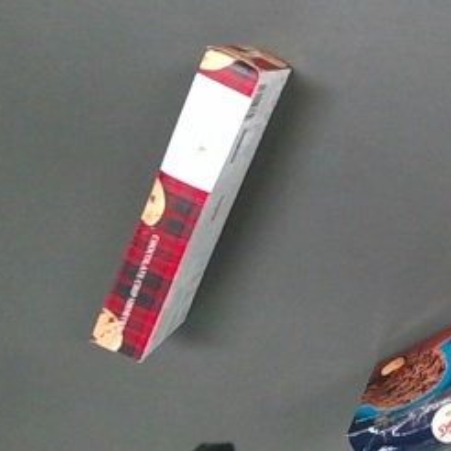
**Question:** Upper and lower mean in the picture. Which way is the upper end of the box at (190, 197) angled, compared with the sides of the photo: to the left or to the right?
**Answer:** to the right

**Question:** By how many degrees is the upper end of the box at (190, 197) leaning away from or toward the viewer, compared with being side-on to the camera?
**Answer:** toward the viewer by 23°

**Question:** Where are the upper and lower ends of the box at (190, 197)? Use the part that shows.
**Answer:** (247, 44) and (131, 357)

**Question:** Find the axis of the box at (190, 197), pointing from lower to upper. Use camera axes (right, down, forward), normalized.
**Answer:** [0.32, -0.87, -0.39]

